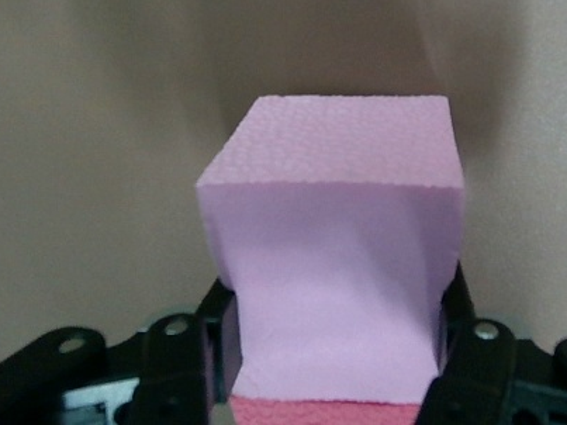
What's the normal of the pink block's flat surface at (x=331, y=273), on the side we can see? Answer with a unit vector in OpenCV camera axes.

(-0.18, 0.50, -0.85)

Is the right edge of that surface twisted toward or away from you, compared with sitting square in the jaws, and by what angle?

Toward me by 2 degrees.

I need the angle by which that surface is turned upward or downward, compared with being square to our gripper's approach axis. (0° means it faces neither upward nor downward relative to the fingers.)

Downward by 13 degrees.

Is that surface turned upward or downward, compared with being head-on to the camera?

Downward.

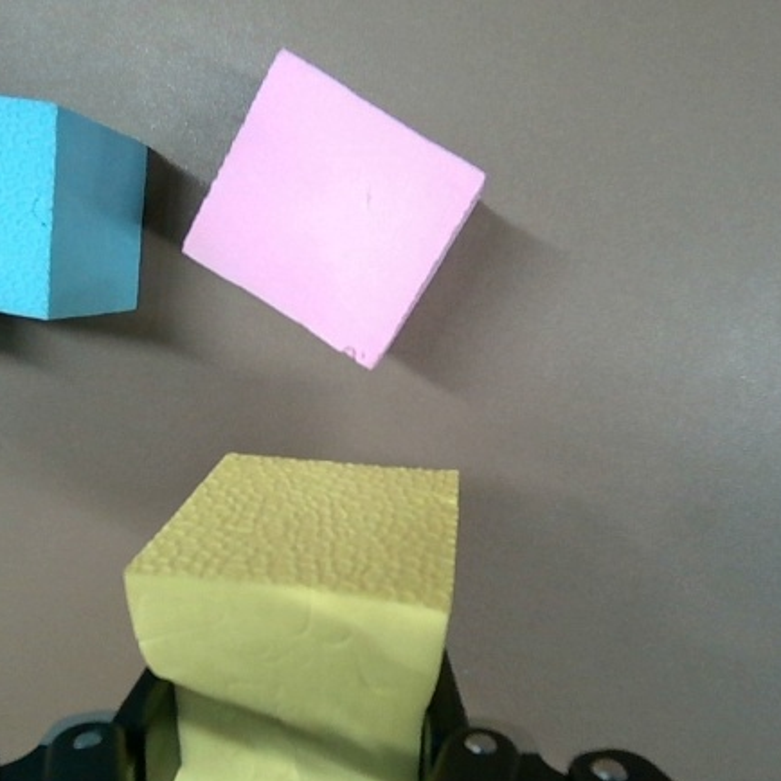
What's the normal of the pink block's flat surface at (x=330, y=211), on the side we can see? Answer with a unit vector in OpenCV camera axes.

(-0.06, 0.16, -0.99)

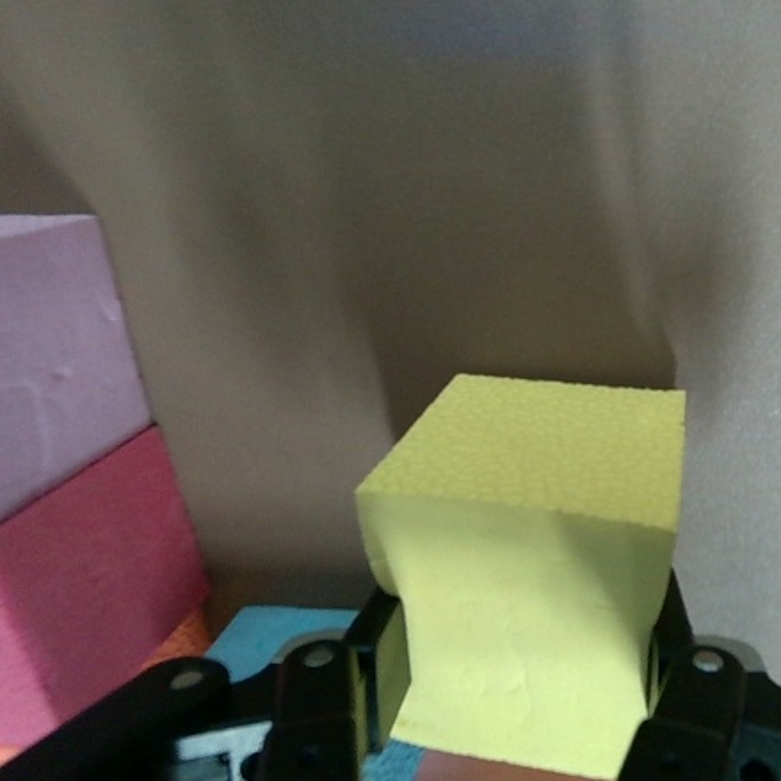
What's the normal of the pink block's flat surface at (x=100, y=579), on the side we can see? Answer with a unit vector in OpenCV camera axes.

(0.92, -0.02, -0.38)

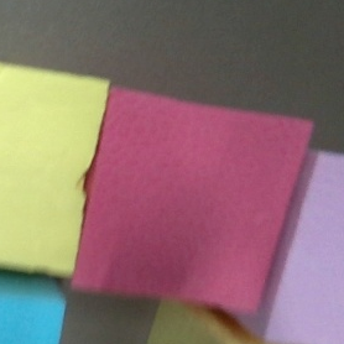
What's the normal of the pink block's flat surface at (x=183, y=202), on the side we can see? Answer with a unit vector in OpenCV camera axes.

(0.38, 0.14, -0.91)

